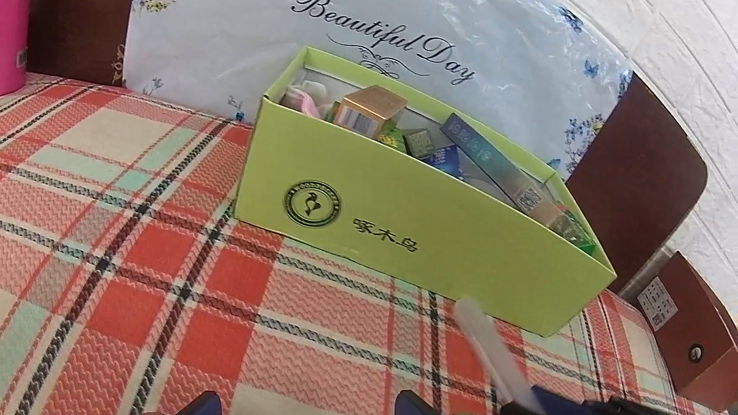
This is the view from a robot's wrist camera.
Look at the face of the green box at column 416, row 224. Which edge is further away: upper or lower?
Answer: Lower
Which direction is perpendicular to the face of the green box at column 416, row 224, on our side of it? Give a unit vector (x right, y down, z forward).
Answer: x=-0.03, y=0.58, z=-0.81
